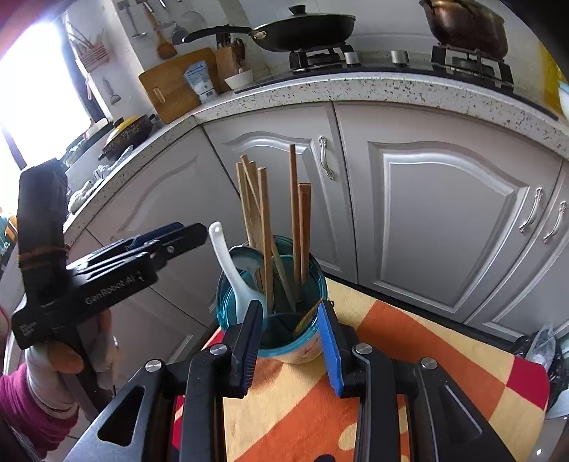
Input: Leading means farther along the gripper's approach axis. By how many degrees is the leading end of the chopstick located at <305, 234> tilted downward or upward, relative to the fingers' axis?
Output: Downward by 68°
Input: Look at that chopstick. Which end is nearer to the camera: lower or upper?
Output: The upper end
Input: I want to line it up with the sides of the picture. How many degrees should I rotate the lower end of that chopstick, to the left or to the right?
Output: Turn it to the right by 1°
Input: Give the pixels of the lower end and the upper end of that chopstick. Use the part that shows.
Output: <304, 285> and <305, 183>
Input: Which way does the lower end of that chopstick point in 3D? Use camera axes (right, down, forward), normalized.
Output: x=0.04, y=0.85, z=0.52
